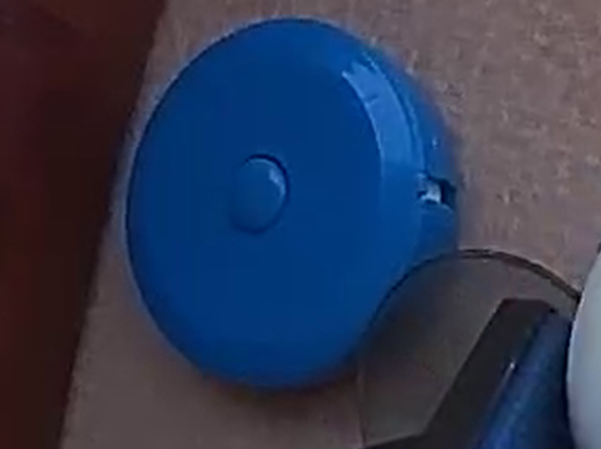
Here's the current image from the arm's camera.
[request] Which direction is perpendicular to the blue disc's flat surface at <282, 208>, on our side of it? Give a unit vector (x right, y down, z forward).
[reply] (-0.52, -0.18, -0.83)
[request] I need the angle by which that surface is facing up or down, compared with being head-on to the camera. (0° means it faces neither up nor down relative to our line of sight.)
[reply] 13° up
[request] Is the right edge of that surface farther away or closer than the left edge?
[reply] closer
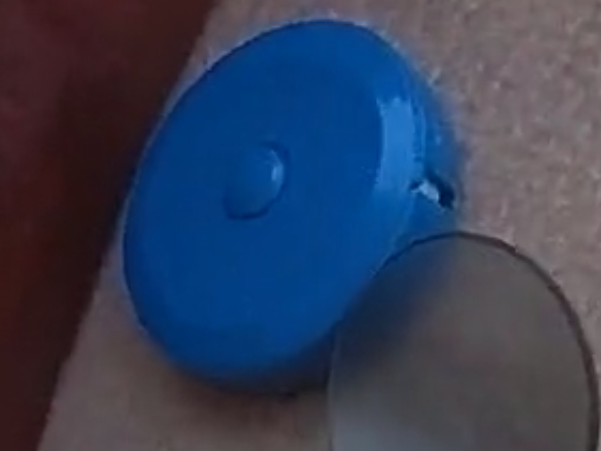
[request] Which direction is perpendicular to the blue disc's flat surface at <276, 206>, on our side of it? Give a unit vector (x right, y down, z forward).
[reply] (-0.52, -0.38, -0.77)
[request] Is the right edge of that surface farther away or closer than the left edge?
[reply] closer
